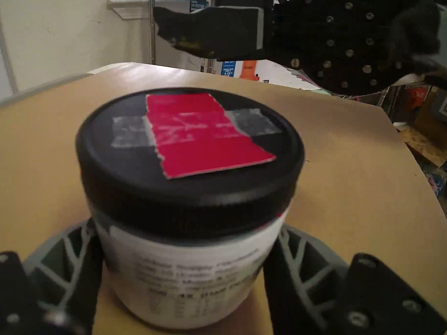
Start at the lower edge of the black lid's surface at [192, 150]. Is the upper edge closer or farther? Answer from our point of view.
Farther.

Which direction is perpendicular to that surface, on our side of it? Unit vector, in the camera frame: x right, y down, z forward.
(0.17, -0.73, -0.66)

